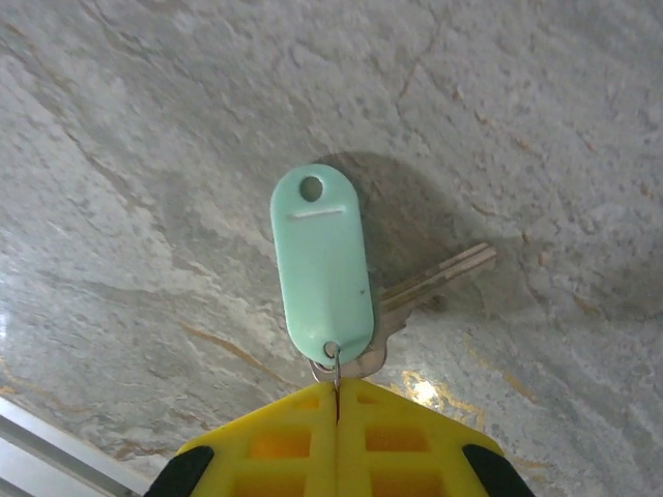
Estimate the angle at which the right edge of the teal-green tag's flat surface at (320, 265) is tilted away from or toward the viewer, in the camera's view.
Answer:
toward the viewer by 5 degrees
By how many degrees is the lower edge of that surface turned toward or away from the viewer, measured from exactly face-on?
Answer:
away from the viewer by 7 degrees
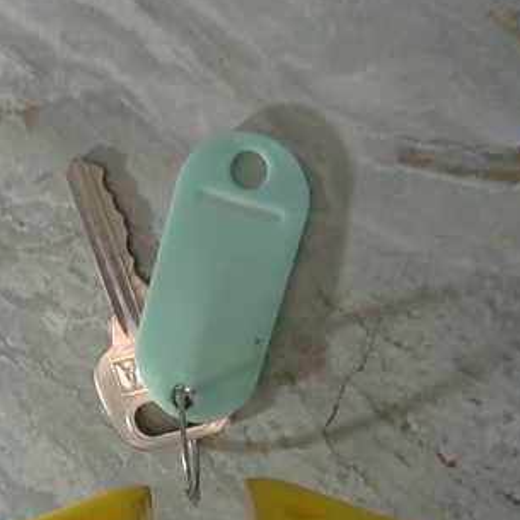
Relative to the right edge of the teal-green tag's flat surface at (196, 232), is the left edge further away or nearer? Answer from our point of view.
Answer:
further away
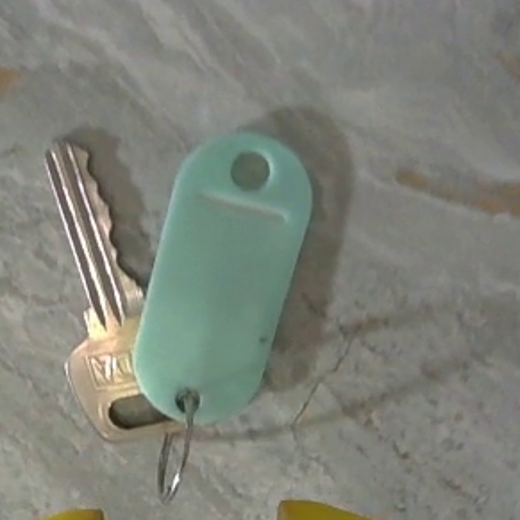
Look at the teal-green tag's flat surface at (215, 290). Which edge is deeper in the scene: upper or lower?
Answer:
the lower edge
